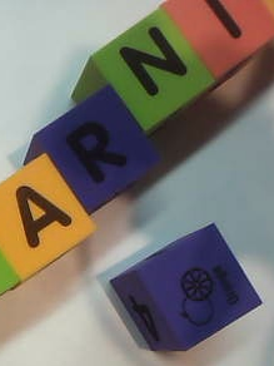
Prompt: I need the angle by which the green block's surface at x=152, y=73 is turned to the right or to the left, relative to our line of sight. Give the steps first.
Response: Normal (right, down, forward): x=0.30, y=-0.24, z=-0.92
Result: Right by 20°.

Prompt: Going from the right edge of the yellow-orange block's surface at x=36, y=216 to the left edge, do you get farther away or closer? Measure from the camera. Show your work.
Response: Normal (right, down, forward): x=0.33, y=-0.24, z=-0.91
Result: Closer.

